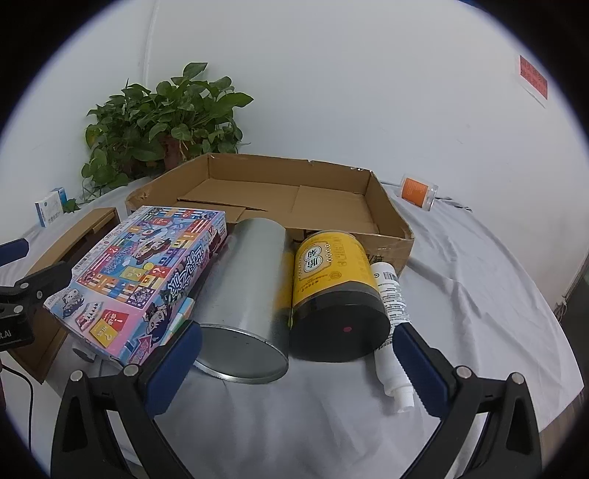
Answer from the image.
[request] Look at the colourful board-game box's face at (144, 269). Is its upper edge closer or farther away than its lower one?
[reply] Farther away.
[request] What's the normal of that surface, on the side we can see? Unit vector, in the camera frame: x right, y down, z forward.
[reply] [0.06, -0.84, -0.54]
